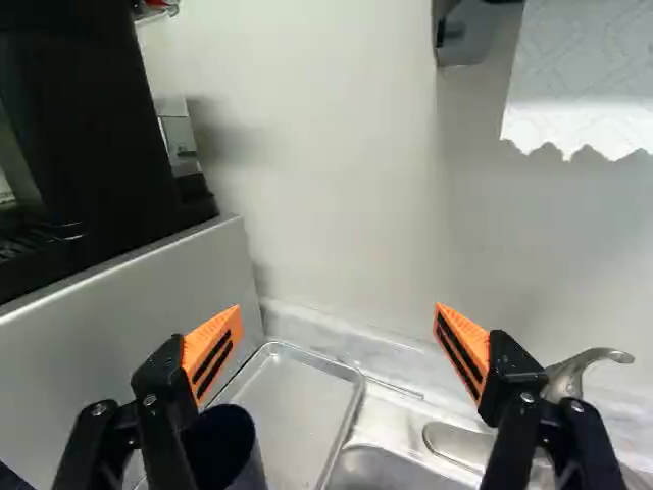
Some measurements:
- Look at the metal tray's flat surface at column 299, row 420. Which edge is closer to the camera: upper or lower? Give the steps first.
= Normal (right, down, forward): (-0.09, -0.91, -0.40)
Result: lower
